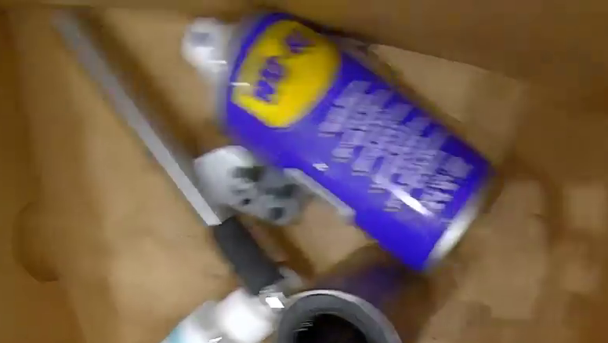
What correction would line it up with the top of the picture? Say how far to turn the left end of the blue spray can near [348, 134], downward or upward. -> Turn it 37 degrees downward
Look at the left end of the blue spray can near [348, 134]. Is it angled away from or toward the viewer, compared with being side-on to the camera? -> Away from the viewer
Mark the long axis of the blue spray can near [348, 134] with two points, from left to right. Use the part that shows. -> [191, 20] and [466, 230]
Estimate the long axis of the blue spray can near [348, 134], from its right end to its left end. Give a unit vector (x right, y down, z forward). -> x=-0.76, y=-0.52, z=0.38
